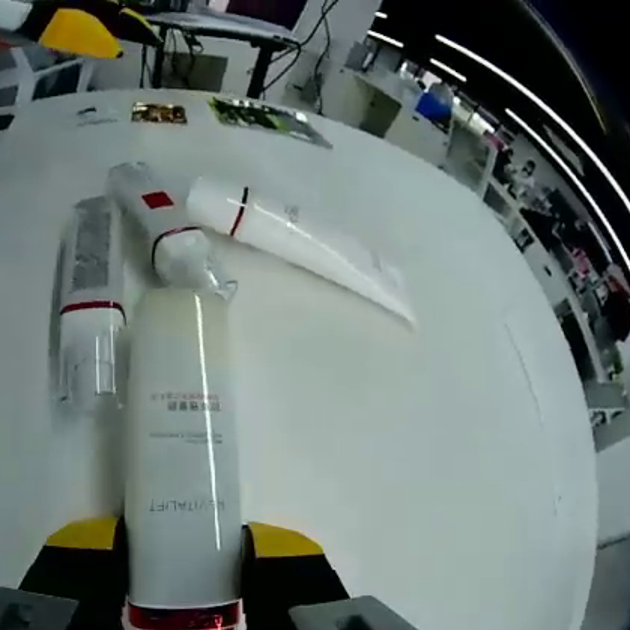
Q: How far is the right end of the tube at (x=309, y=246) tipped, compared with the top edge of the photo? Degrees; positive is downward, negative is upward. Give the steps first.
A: Ends: right (x=423, y=310); left (x=187, y=199)
Result: 25
